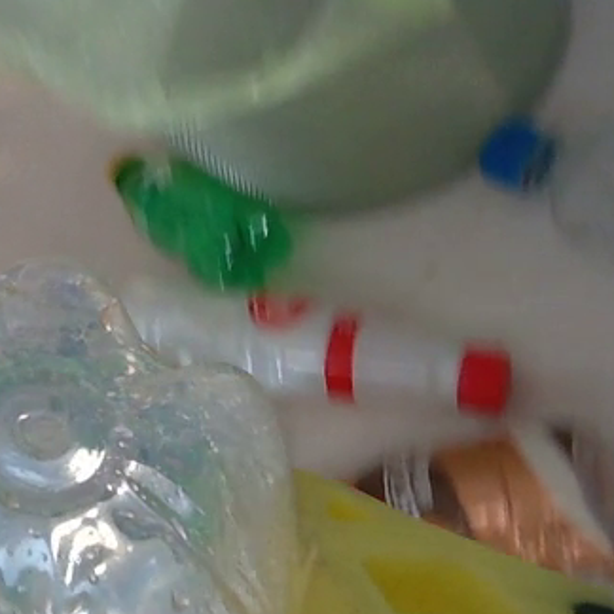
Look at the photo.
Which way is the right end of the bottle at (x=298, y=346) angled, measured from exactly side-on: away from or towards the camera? Towards
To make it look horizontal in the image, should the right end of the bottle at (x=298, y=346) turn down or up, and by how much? Turn it 12° up
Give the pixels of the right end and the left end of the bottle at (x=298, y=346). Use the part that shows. (x=510, y=390) and (x=119, y=308)
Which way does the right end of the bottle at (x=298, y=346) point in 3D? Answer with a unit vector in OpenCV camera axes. (0.94, 0.16, -0.29)
